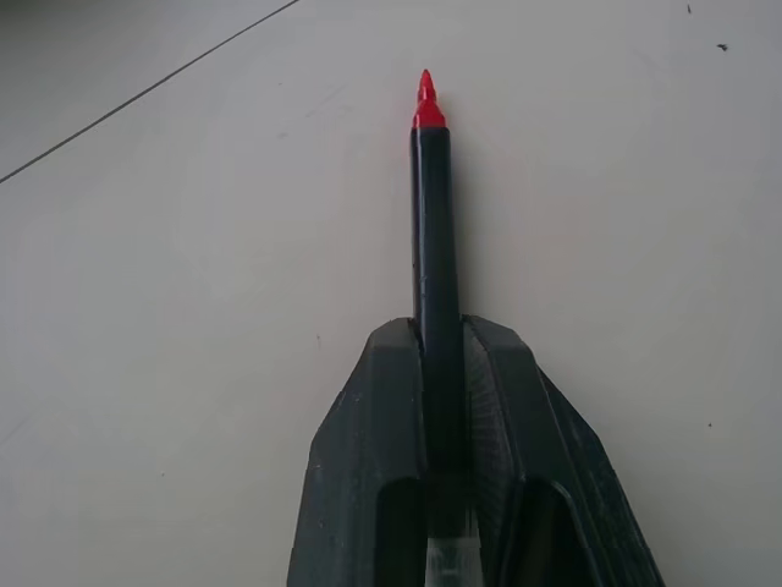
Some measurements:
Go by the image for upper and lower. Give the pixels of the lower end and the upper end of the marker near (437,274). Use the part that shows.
(449,473) and (423,70)
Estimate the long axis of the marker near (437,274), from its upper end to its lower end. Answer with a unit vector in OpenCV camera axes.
(0.02, 0.92, -0.39)
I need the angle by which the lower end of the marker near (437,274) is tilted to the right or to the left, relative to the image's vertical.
4 deg right
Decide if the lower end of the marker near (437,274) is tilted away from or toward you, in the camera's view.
Toward
